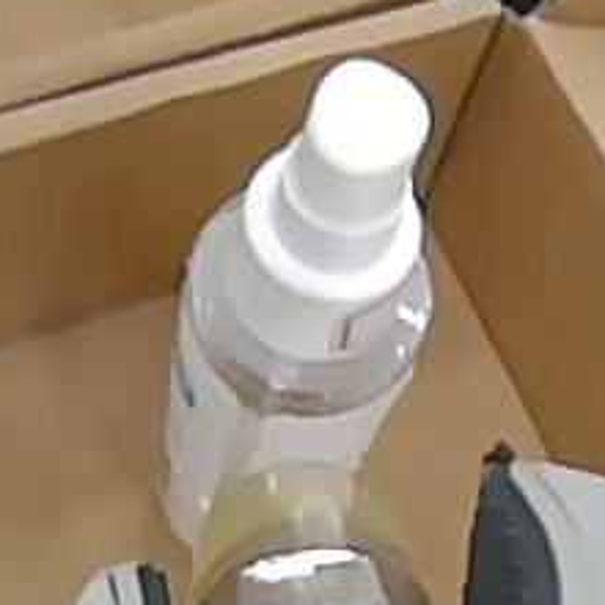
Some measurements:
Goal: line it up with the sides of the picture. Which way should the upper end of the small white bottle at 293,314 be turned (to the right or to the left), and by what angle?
turn it 26 deg left
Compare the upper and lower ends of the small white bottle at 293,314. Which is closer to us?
upper
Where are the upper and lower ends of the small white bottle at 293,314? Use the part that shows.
411,75 and 182,544
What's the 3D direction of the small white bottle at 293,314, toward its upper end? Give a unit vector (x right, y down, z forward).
[0.29, -0.58, -0.76]
